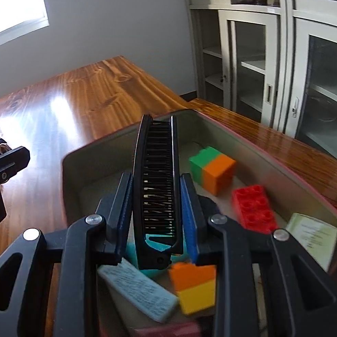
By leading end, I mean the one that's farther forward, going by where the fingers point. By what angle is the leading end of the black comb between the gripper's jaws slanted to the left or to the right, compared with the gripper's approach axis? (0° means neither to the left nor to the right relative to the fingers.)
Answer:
1 degree to the left
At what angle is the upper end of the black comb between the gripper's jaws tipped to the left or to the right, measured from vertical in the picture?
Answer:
1 degree to the left
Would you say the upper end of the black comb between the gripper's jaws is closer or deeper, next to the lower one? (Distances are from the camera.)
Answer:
Deeper
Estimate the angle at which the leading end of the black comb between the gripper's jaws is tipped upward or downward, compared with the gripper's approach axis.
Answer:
35 degrees upward
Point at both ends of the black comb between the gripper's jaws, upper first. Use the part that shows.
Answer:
(x=156, y=114) and (x=158, y=269)
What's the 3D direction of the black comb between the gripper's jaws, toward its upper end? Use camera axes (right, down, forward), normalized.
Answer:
x=-0.05, y=-0.87, z=0.48
